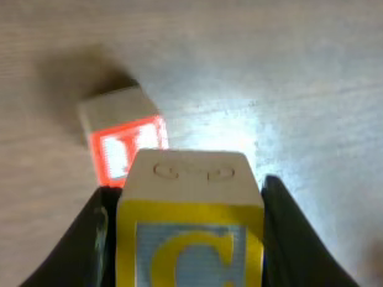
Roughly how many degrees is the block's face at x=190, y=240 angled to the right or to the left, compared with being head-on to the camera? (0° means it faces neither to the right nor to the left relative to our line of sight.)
1 deg right

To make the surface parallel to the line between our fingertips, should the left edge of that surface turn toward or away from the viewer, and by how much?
0 deg

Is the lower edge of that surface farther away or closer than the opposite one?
Farther away

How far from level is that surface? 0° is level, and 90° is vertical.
24 deg

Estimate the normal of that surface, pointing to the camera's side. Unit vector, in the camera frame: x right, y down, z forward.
(0.02, 0.37, -0.93)

